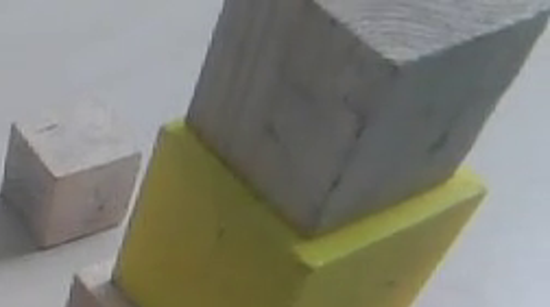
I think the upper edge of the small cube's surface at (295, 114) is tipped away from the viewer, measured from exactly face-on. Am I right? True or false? False
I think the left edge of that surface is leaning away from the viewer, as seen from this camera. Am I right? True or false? True
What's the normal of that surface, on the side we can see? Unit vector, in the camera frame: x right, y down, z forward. (-0.68, 0.27, -0.68)
